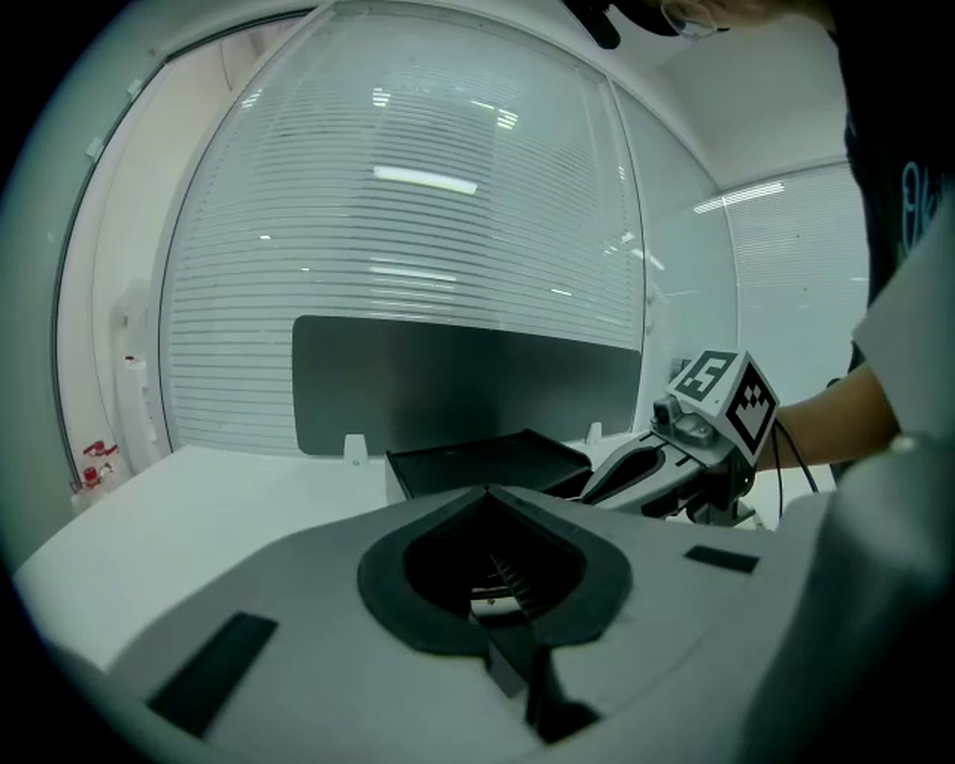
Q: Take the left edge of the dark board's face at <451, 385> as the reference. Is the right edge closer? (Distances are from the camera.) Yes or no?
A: No
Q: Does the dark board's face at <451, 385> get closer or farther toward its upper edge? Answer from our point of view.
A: Closer
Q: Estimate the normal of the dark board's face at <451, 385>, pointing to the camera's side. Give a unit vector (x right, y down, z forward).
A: x=0.31, y=0.16, z=-0.94
